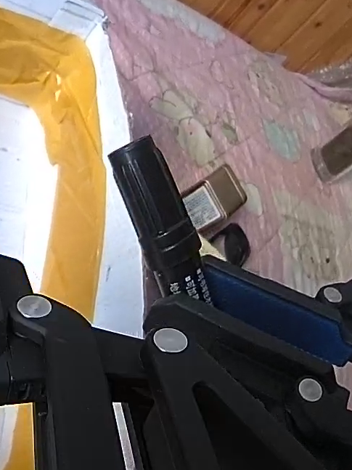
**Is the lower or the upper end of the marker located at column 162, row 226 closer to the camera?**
The upper end

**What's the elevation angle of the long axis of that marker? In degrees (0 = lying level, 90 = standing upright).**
12 degrees

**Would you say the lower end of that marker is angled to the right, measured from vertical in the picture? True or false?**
True

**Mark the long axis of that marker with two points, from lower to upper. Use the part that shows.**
column 189, row 311 and column 130, row 142

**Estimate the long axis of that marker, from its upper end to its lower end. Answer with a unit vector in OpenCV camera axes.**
x=0.34, y=0.90, z=0.25

